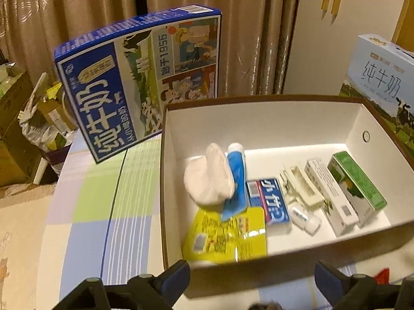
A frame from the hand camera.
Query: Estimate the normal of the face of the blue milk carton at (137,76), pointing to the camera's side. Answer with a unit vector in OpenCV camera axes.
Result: [0.52, 0.59, -0.62]
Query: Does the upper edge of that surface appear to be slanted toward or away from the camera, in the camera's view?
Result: toward
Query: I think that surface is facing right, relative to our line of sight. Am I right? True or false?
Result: true
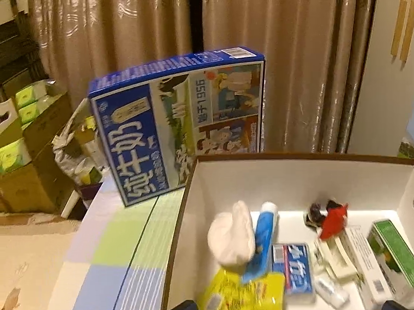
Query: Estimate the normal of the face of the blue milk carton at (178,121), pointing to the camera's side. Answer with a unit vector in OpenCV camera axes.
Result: [0.30, 0.49, -0.82]
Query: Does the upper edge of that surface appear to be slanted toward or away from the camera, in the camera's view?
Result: toward
